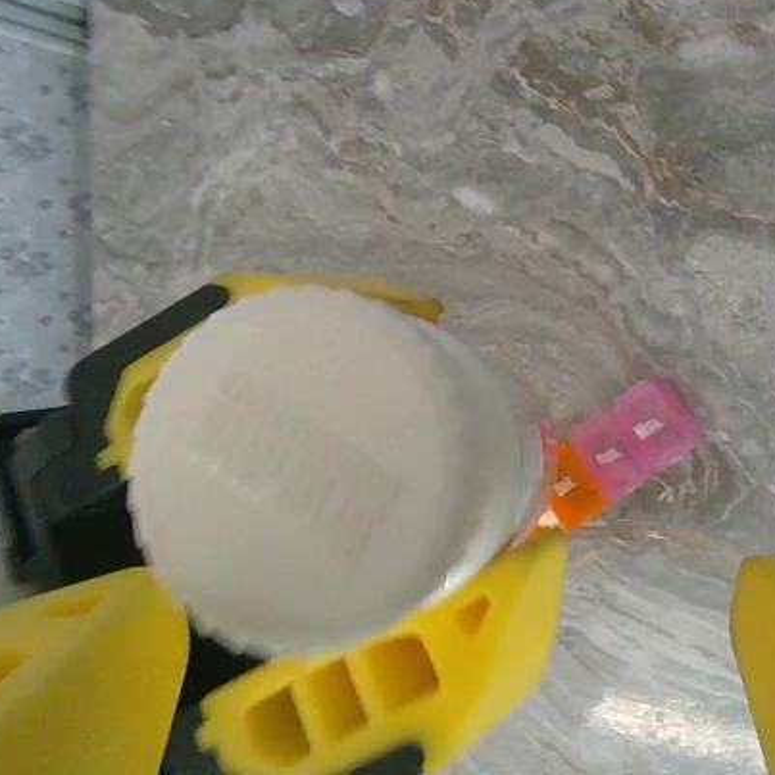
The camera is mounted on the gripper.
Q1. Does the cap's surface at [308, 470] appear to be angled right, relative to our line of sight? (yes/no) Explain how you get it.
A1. Normal (right, down, forward): x=-0.29, y=-0.14, z=-0.95
Result: no

